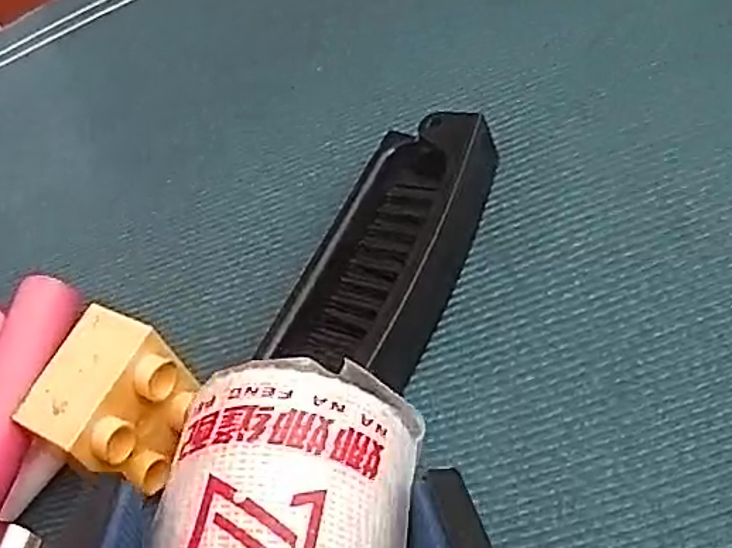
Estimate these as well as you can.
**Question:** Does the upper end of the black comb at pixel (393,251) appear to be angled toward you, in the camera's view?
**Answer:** no

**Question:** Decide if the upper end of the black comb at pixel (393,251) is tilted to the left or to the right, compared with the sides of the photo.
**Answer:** right

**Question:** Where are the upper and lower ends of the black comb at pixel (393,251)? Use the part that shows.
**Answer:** (469,108) and (315,392)

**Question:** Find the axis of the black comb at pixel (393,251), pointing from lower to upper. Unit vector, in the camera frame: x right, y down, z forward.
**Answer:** (0.45, -0.81, 0.38)

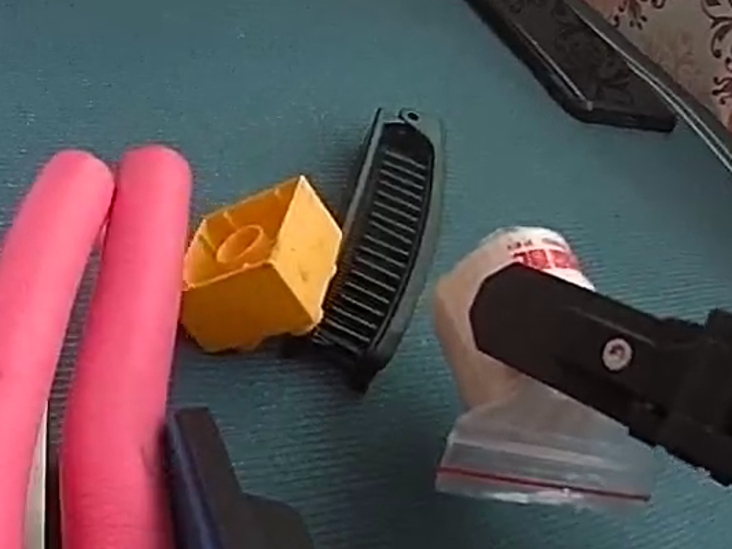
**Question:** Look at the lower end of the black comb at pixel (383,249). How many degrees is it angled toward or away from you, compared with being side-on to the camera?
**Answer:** toward by 49°

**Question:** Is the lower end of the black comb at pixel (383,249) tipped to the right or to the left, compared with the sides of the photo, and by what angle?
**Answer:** left by 15°

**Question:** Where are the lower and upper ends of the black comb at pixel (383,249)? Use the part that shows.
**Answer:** (344,384) and (415,112)

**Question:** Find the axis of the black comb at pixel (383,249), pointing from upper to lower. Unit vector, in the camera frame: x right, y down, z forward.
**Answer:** (-0.19, 0.67, -0.71)

